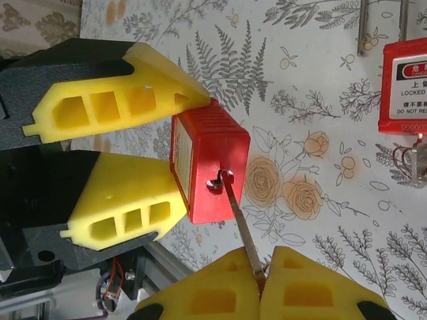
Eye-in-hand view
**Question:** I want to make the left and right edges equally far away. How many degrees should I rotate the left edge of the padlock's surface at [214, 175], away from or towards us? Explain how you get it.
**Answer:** Normal (right, down, forward): x=0.23, y=0.45, z=-0.86
Result: Turn it away from us by 16 degrees

